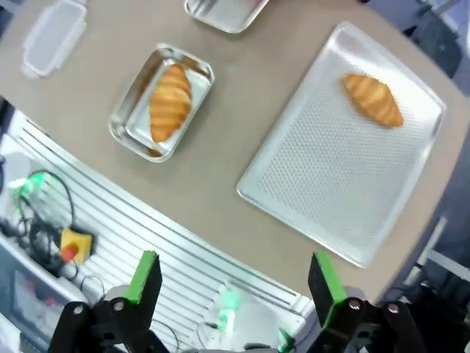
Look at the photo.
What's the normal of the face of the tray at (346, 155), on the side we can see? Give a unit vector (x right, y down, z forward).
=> (-0.02, 0.08, -1.00)
